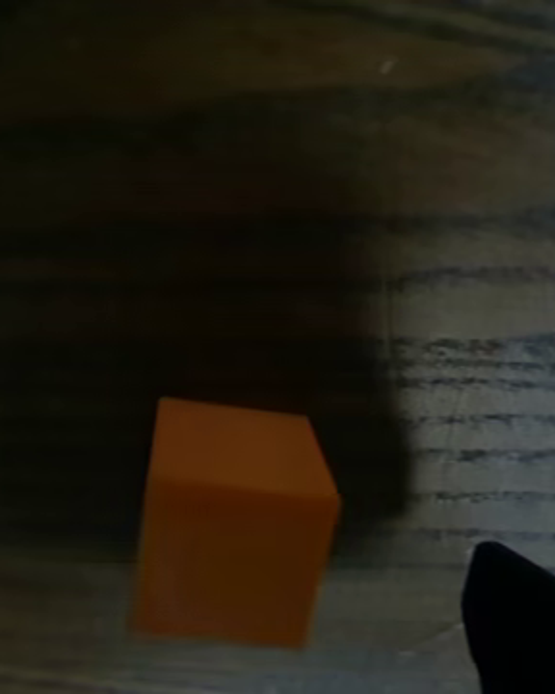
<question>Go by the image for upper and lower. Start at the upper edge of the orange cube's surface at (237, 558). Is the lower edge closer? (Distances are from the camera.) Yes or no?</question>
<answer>No.</answer>
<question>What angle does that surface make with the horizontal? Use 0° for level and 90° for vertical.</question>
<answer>1°.</answer>
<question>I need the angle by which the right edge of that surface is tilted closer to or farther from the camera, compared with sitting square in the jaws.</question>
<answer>5° farther.</answer>
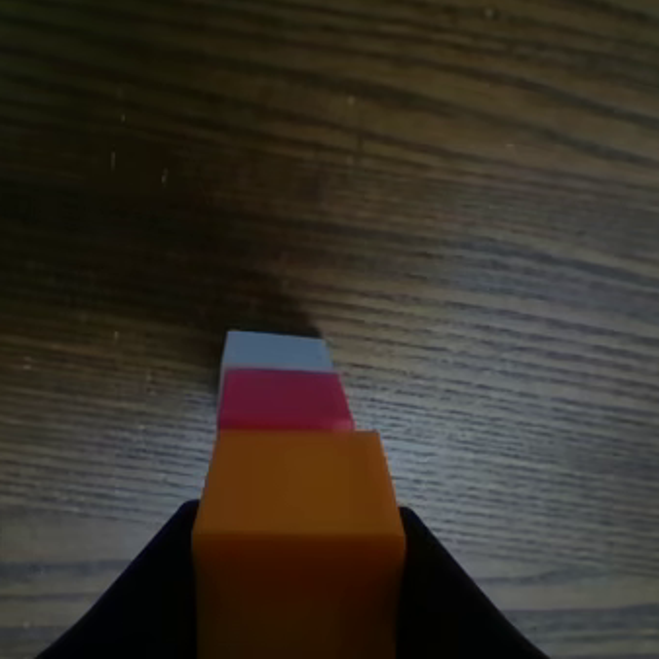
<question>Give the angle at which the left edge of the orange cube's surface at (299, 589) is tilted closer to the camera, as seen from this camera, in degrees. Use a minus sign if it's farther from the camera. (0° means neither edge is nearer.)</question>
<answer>4</answer>
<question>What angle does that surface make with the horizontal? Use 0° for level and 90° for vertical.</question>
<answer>3°.</answer>
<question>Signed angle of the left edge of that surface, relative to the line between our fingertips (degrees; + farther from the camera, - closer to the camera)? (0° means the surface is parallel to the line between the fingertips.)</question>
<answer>-7</answer>
